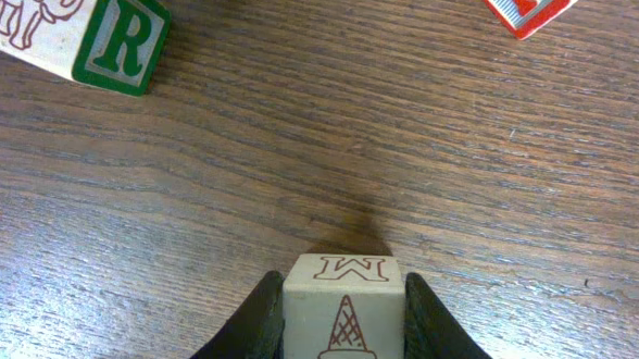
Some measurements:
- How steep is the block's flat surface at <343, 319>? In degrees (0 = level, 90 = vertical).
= 1 degree
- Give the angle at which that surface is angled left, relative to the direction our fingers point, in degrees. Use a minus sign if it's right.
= 2
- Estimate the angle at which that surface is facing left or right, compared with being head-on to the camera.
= Left by 2 degrees
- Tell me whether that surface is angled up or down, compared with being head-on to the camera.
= Down
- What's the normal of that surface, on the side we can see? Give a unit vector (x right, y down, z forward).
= [-0.10, 0.07, -0.99]
